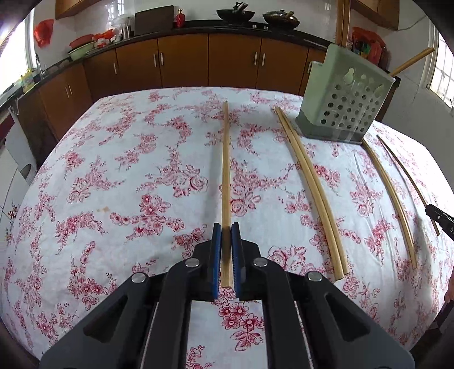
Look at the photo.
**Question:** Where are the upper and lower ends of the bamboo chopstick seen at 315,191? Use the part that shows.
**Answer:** 276,108 and 339,279

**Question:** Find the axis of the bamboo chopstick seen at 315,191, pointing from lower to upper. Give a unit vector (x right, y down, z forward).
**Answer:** (-0.03, -0.78, 0.62)

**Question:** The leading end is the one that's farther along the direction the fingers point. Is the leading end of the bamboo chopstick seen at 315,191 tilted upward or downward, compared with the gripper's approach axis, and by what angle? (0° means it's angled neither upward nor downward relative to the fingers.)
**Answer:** 36° upward

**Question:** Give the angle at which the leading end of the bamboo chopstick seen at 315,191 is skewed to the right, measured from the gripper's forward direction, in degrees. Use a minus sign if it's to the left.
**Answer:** -2

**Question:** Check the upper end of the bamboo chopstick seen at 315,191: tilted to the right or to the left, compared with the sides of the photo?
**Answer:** To the left

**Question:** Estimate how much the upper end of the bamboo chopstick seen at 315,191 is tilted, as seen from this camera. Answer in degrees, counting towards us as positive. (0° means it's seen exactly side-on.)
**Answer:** -40

